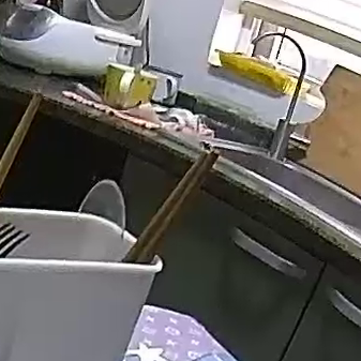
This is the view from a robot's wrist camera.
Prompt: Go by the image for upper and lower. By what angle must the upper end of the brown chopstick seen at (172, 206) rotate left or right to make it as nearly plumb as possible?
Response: turn it left by 16°

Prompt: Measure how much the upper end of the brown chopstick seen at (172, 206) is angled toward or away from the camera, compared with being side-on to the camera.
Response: toward the camera by 4°

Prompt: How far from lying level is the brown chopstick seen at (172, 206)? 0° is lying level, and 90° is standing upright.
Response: 71°

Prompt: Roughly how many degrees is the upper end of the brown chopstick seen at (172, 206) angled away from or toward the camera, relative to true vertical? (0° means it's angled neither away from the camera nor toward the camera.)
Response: away from the camera by 10°

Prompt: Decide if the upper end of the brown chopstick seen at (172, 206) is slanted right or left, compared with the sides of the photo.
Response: right

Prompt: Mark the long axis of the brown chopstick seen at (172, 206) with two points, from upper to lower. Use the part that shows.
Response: (213, 148) and (131, 265)

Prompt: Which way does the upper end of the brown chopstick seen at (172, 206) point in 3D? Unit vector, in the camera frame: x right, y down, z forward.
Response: (0.57, -0.82, -0.03)

